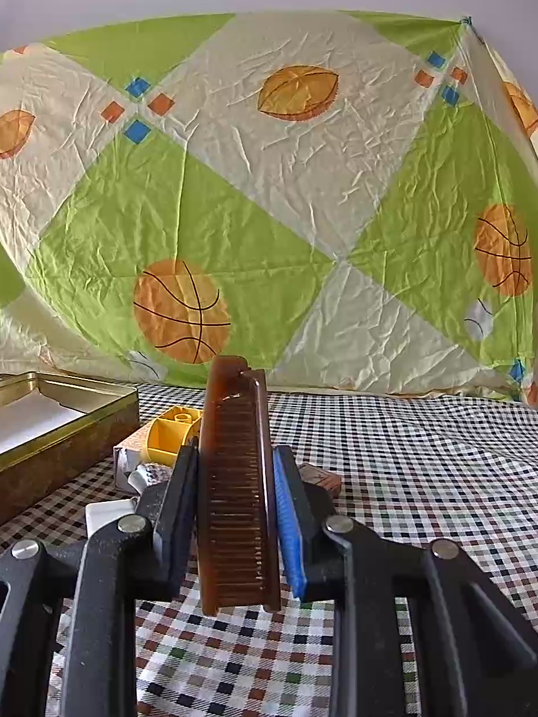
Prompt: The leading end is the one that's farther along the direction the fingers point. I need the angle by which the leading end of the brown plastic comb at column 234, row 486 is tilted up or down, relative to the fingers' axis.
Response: up by 36°

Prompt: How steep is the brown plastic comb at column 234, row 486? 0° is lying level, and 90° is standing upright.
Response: 38°

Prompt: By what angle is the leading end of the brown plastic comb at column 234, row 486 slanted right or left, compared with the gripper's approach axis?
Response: left by 2°

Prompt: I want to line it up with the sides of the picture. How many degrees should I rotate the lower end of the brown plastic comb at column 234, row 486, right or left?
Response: turn it left by 2°

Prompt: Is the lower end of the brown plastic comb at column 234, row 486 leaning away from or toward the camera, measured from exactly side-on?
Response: toward the camera

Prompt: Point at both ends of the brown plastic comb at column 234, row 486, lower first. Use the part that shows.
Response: column 238, row 614 and column 230, row 356

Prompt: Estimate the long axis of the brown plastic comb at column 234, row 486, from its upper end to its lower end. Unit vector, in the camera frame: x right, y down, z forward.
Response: x=0.09, y=0.76, z=-0.64

